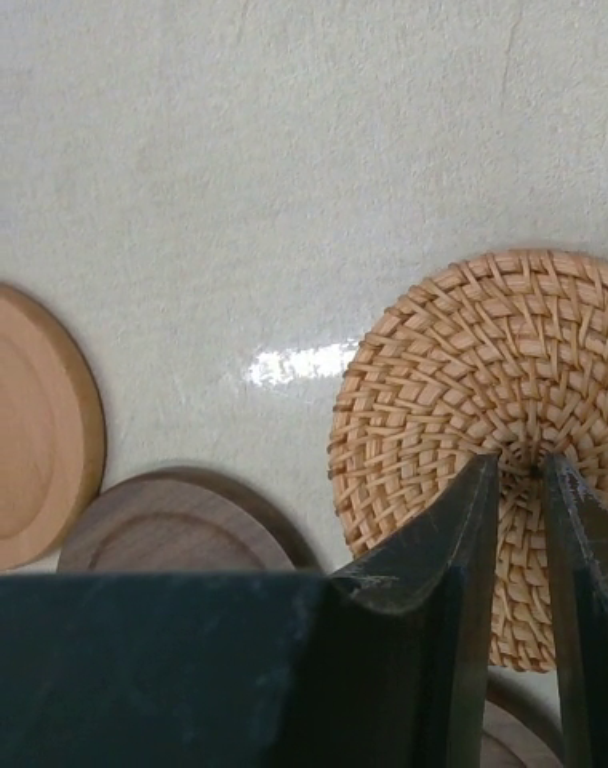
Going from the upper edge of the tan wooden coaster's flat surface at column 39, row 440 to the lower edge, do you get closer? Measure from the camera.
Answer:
No.
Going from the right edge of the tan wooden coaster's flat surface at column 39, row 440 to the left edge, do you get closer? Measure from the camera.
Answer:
No.
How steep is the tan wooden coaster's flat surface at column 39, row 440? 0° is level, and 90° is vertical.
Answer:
2°.
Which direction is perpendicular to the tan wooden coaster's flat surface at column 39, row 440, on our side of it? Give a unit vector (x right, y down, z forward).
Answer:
x=-0.54, y=0.11, z=-0.83
